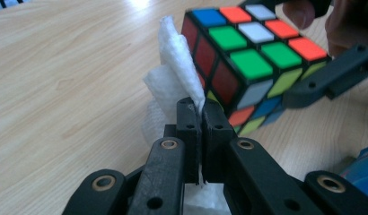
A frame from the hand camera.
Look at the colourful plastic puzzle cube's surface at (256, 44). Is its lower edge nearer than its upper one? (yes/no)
Yes

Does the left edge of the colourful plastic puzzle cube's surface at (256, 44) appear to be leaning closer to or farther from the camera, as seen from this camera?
Closer

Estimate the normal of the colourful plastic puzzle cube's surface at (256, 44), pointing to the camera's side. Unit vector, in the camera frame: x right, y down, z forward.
(0.14, -0.58, -0.80)

